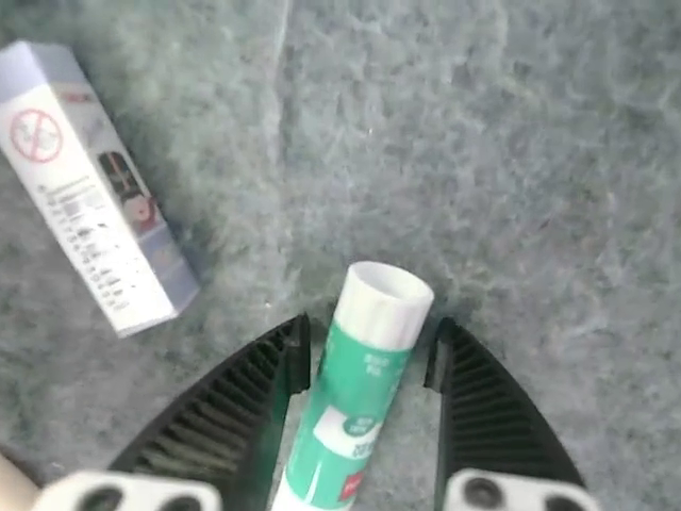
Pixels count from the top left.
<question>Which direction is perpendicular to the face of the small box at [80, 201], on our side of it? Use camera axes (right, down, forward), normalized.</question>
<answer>(0.00, 0.26, -0.97)</answer>
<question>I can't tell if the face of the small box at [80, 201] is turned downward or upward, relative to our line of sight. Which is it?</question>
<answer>Down</answer>
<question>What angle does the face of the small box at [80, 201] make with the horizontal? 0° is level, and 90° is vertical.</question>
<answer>3 degrees</answer>
